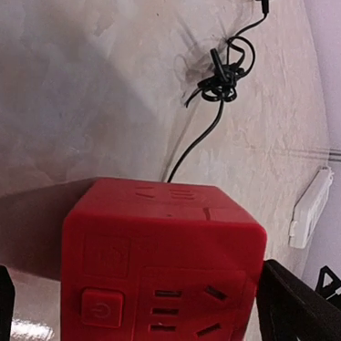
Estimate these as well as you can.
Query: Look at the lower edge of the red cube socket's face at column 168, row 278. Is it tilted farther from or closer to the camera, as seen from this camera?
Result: Farther.
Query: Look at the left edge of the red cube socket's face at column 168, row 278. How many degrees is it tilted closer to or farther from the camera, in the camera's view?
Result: 6 degrees closer.
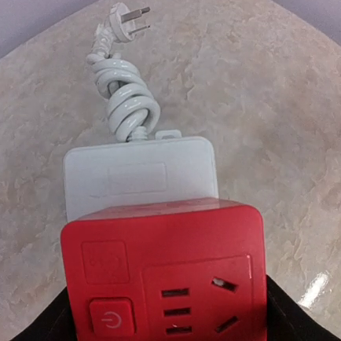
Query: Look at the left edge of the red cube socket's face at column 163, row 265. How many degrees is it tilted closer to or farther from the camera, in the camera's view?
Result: 2 degrees closer.
